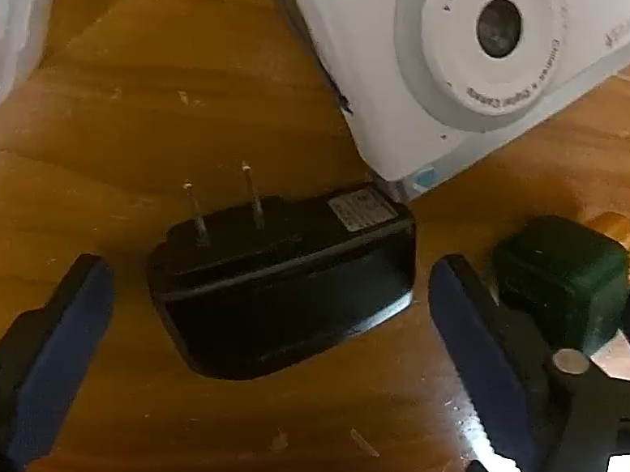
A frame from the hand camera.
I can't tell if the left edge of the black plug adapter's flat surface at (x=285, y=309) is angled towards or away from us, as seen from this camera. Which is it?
Towards us
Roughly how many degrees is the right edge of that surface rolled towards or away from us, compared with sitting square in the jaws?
14 degrees away from us
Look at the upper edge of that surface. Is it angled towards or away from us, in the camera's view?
Towards us
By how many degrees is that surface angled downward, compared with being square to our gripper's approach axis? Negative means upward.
1
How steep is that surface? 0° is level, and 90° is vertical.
4 degrees
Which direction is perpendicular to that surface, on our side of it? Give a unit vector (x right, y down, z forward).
x=0.34, y=0.46, z=-0.82
